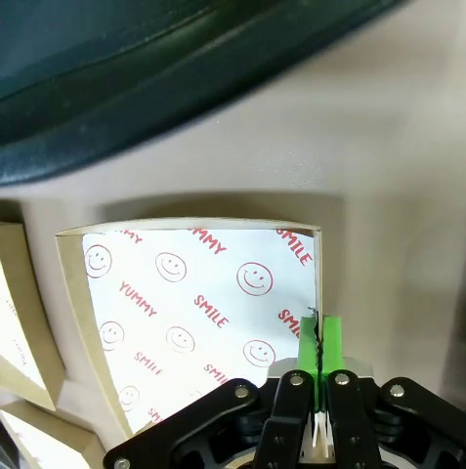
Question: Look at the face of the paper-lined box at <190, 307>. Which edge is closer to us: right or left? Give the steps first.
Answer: Normal (right, down, forward): [-0.29, 0.28, -0.91]
Result: right

